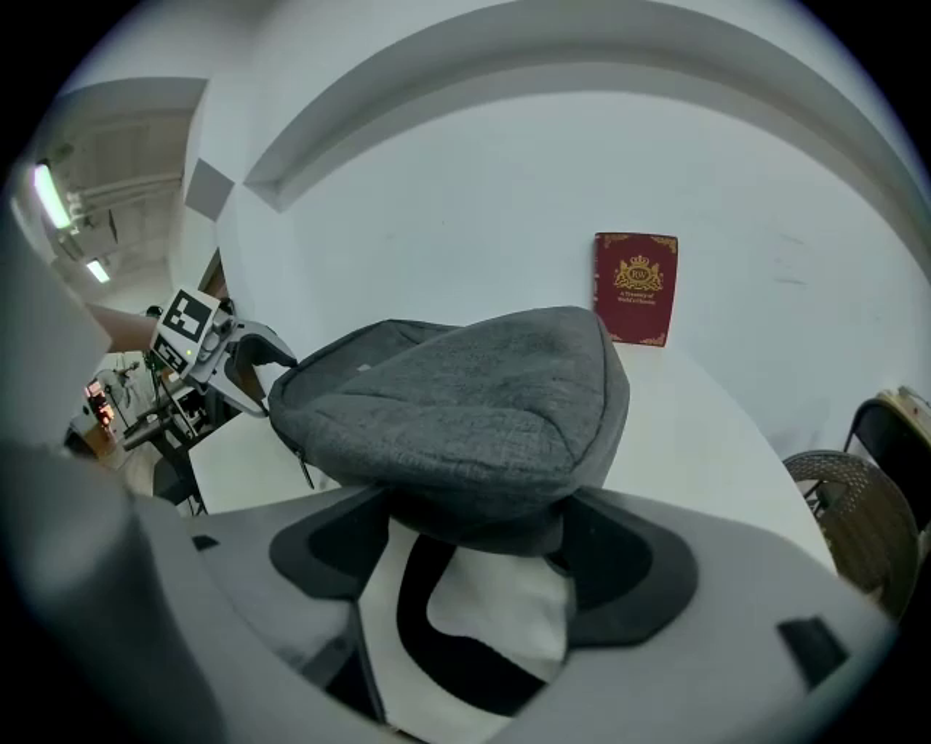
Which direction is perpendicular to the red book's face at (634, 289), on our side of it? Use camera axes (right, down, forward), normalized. (-0.51, 0.42, -0.75)
